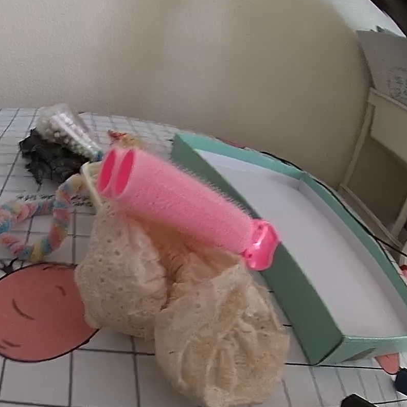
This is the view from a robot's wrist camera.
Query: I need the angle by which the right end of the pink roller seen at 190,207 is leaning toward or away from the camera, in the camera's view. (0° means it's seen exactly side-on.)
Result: Away from the camera by 49°.
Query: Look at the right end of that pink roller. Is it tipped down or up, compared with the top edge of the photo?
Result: Down.
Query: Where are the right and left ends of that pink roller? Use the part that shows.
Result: 274,257 and 100,167
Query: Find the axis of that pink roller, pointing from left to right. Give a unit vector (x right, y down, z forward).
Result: x=0.62, y=0.32, z=0.72
